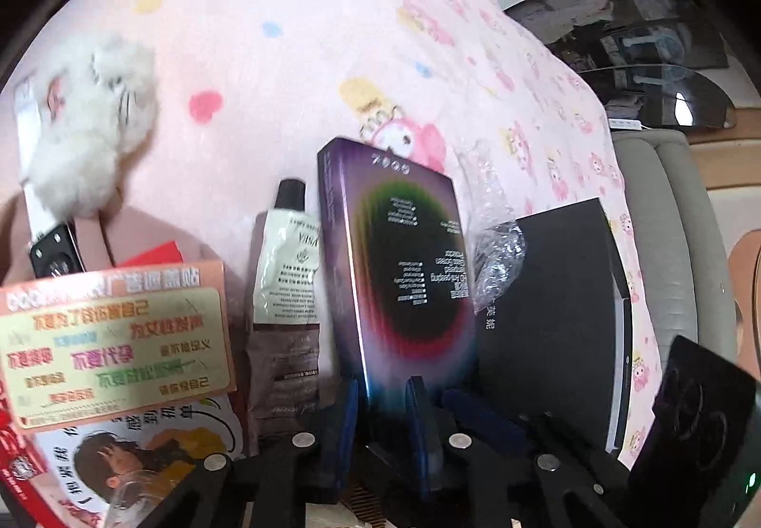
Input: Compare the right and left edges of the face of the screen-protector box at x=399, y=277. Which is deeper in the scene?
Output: Right.
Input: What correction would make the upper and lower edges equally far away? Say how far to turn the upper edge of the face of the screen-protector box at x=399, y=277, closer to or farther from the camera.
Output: Turn it closer to the camera by 12°.
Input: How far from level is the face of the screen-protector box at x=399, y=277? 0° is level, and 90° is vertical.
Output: 3°.
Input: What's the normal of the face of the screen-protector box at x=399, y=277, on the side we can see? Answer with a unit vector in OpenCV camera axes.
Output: x=0.63, y=-0.19, z=-0.75
